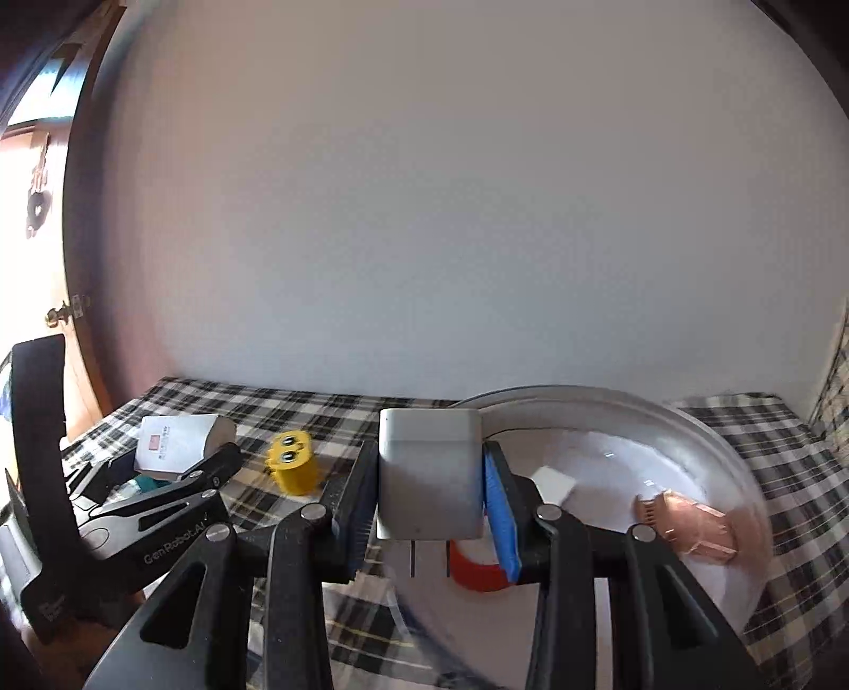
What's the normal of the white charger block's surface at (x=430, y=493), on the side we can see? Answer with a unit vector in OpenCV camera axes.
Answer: (0.00, -0.20, -0.98)
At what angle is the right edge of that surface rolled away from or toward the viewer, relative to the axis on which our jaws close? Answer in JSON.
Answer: {"direction": "none", "degrees": 0}
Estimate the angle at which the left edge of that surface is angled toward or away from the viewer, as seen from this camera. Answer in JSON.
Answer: {"direction": "toward", "degrees": 1}
